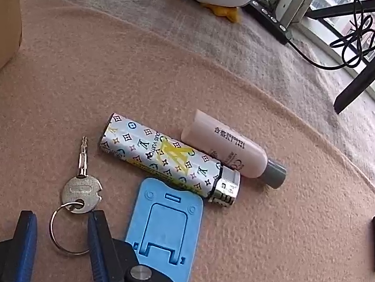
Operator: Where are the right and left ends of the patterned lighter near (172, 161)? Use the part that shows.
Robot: (238, 194) and (105, 129)
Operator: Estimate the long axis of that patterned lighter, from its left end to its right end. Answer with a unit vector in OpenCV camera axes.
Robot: x=0.88, y=0.42, z=0.21
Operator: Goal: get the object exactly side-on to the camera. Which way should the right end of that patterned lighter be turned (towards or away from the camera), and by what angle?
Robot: Turn it 12° towards the camera.
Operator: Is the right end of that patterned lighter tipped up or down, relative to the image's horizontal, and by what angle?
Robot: 26° down.
